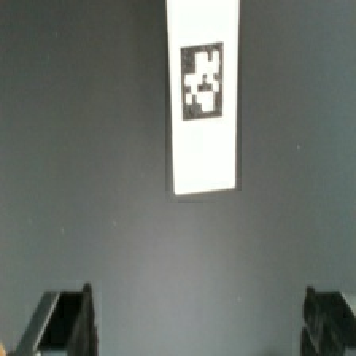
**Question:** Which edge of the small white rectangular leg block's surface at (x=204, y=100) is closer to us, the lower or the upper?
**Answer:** The upper edge.

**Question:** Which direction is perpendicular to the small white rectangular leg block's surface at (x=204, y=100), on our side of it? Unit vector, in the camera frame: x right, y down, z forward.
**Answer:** [0.00, 0.40, -0.92]

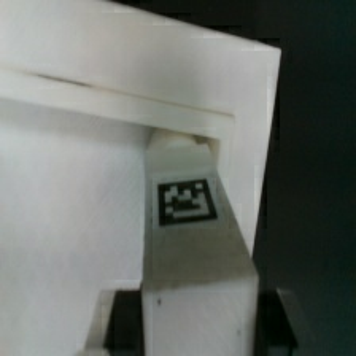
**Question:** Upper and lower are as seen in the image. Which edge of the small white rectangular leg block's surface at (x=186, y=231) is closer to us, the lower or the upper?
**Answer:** The lower edge.

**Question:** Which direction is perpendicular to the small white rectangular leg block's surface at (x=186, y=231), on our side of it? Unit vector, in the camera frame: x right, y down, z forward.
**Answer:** [-0.03, -0.88, -0.48]

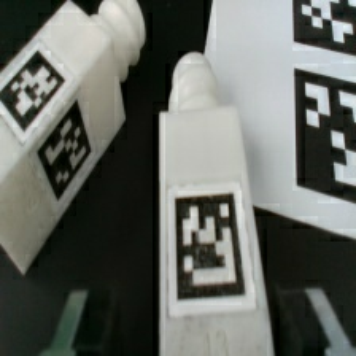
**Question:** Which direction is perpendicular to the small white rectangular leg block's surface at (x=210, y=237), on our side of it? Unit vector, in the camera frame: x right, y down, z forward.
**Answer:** [-0.04, -0.59, -0.81]

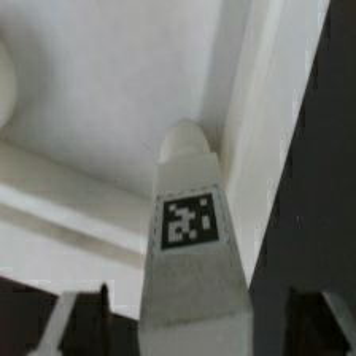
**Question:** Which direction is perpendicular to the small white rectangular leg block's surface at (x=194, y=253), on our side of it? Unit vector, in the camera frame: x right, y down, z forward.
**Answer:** [-0.12, -0.90, -0.42]

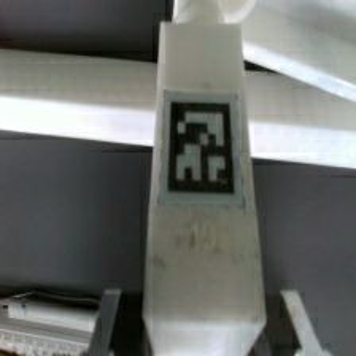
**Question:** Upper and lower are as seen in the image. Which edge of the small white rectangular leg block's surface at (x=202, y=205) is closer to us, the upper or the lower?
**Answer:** The lower edge.

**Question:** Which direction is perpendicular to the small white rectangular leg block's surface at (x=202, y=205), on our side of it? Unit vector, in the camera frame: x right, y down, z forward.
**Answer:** [0.02, -0.48, -0.88]

